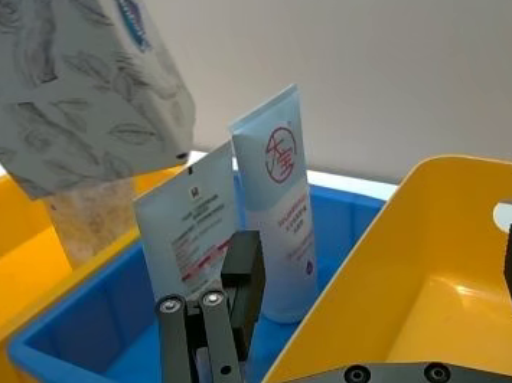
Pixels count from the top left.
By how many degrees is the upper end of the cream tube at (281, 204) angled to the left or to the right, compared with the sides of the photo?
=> Left by 9 degrees
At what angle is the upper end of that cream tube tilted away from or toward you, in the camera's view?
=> Toward by 27 degrees
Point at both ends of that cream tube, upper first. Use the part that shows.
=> (263, 88) and (299, 322)
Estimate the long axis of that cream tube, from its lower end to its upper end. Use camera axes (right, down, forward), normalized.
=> x=-0.15, y=-0.90, z=-0.41
